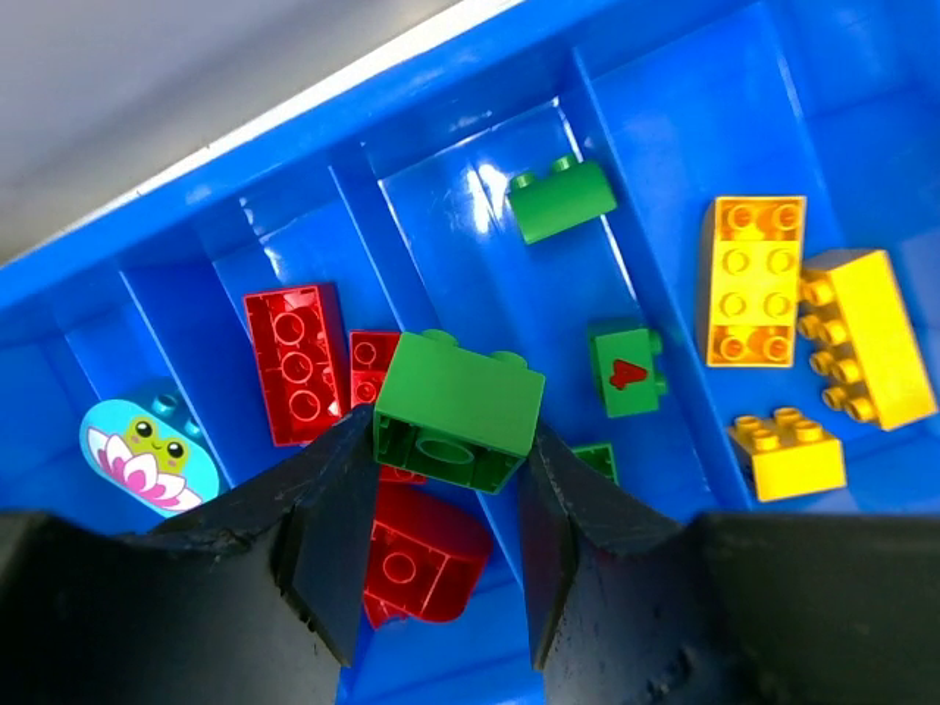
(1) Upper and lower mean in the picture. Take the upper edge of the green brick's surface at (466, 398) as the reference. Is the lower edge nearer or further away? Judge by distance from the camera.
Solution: Nearer.
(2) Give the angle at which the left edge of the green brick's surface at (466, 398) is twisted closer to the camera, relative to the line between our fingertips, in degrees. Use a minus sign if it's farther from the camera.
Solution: 5
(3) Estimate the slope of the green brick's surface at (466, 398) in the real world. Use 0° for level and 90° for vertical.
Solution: 41 degrees.
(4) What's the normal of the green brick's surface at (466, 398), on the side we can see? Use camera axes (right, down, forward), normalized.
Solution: [0.08, -0.48, -0.87]
